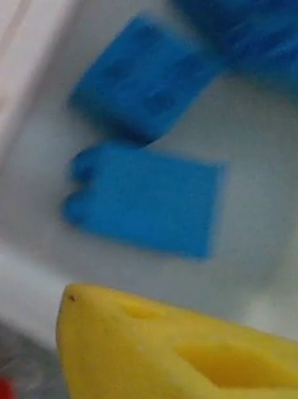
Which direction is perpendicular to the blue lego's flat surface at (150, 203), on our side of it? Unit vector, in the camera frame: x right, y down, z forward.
[0.22, -0.05, -0.97]

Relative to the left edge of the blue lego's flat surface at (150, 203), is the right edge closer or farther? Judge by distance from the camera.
farther

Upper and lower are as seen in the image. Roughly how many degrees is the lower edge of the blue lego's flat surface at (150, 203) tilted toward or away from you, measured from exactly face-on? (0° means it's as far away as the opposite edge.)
toward me by 2 degrees

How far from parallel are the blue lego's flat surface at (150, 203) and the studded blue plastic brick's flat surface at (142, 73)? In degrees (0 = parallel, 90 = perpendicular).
8 degrees

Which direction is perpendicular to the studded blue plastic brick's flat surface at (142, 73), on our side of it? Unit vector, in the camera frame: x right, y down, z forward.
[0.36, -0.06, -0.93]

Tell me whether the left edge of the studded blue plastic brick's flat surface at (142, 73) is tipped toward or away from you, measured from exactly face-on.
toward me

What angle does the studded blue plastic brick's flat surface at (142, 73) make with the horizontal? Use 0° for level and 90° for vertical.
8 degrees

